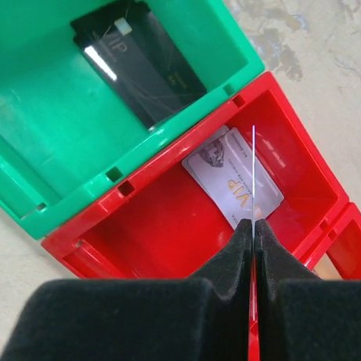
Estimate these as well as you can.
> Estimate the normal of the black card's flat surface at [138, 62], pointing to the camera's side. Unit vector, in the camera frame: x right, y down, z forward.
(0.23, -0.03, -0.97)
